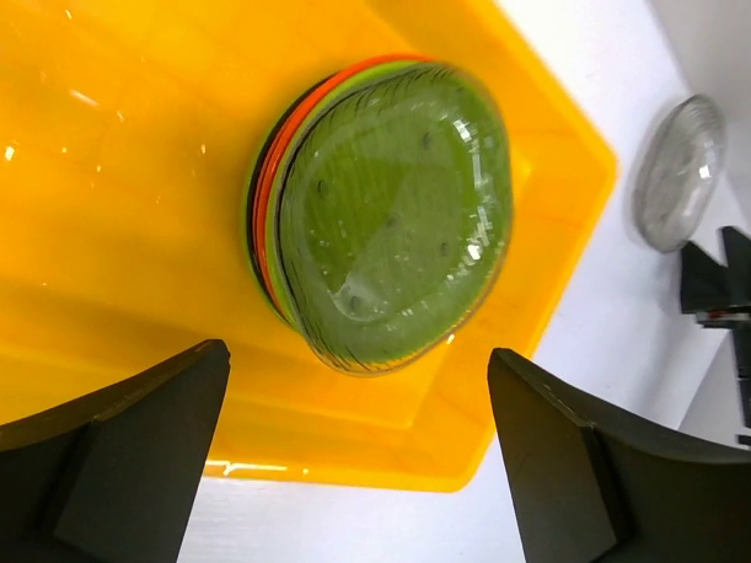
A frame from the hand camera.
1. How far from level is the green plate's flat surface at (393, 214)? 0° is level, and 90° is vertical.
3 deg
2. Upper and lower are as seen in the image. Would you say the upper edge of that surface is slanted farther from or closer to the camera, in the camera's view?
closer to the camera
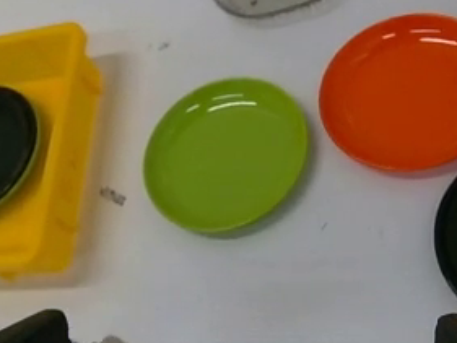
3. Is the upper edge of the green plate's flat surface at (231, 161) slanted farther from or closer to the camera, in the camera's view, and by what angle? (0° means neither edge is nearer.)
farther from the camera by 30 deg
